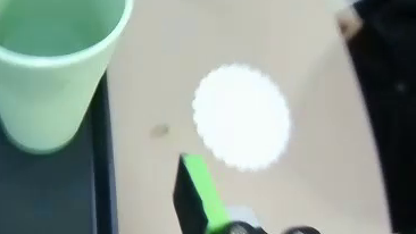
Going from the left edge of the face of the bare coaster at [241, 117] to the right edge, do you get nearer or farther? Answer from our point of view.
Farther
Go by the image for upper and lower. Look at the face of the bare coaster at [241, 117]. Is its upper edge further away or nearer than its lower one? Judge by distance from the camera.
Further away
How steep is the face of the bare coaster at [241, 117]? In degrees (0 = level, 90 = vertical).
0 degrees
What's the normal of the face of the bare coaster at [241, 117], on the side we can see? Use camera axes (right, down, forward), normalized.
x=0.36, y=-0.37, z=-0.86
